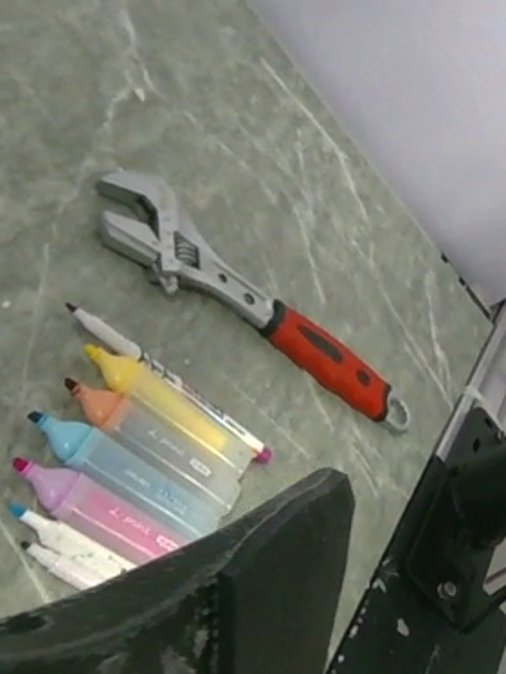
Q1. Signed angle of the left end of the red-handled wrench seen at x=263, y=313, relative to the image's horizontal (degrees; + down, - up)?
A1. -36

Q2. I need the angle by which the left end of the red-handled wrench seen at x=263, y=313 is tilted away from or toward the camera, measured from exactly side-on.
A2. Toward the camera by 20°

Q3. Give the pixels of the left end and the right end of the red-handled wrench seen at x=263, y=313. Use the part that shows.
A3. x=92, y=189 and x=411, y=421

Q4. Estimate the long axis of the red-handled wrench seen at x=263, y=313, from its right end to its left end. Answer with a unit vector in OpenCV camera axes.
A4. [-0.76, -0.55, -0.33]

